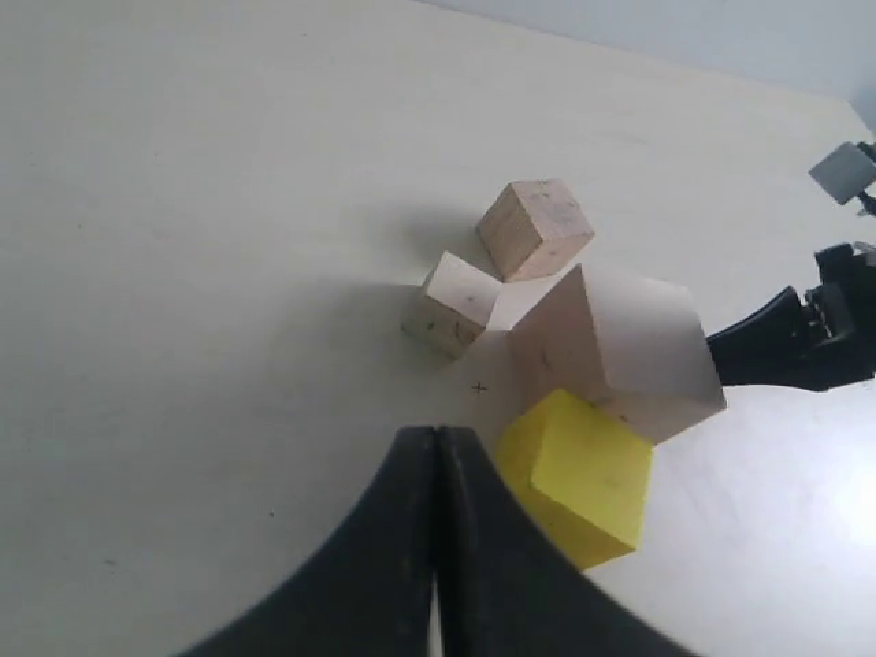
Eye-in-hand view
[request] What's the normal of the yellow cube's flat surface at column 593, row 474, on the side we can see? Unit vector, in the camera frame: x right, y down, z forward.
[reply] [0.41, -0.49, -0.77]
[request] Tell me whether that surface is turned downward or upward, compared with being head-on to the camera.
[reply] upward
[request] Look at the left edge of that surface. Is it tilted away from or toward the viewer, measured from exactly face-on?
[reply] toward the viewer
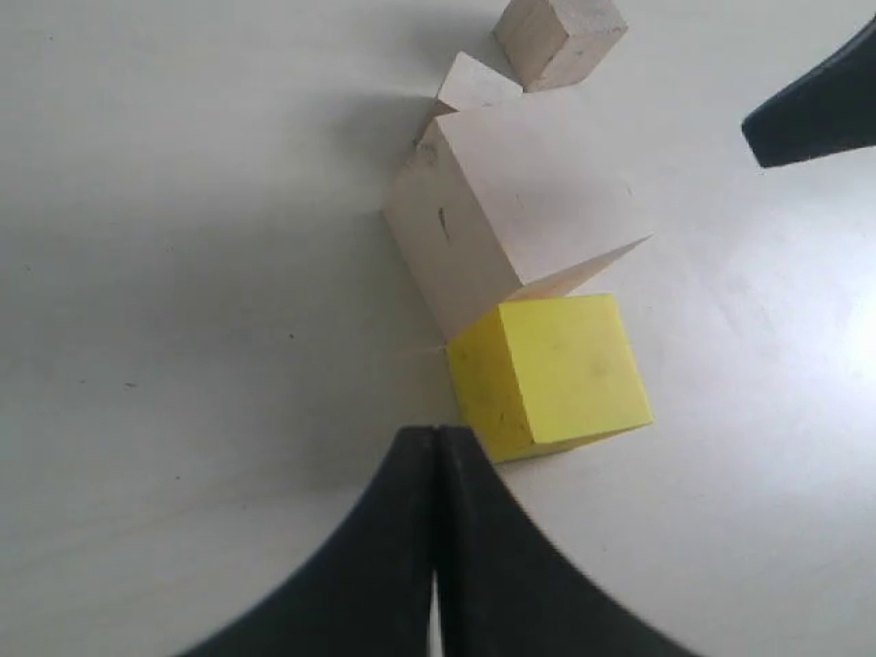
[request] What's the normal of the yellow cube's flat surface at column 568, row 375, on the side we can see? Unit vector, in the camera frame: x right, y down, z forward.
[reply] [0.37, -0.34, -0.87]
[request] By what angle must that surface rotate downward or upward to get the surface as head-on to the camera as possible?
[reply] turn it downward by 19°
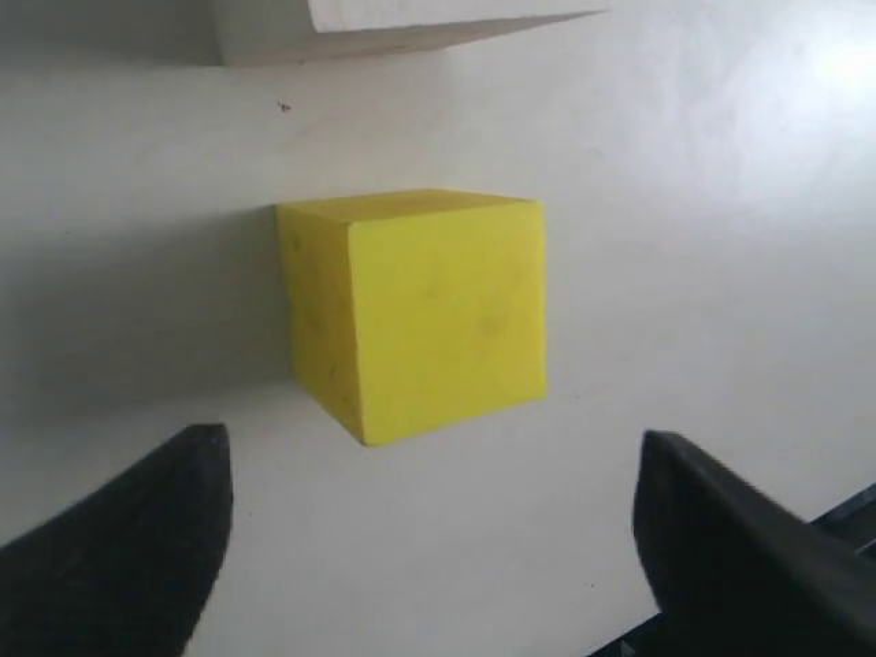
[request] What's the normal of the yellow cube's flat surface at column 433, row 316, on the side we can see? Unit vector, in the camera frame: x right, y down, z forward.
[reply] [0.50, 0.22, -0.83]
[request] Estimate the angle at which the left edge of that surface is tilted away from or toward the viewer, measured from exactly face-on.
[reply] toward the viewer by 31°
